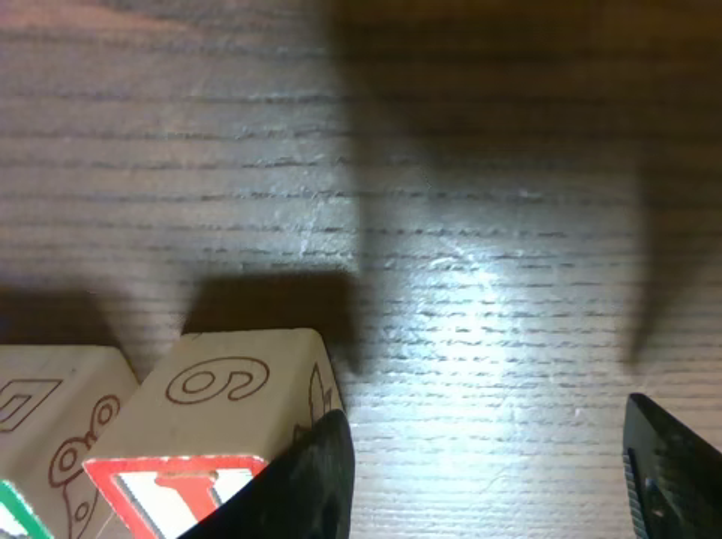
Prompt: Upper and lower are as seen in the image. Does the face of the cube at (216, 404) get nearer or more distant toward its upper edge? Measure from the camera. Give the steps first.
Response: Normal (right, down, forward): (-0.16, -0.86, -0.48)
Result: more distant

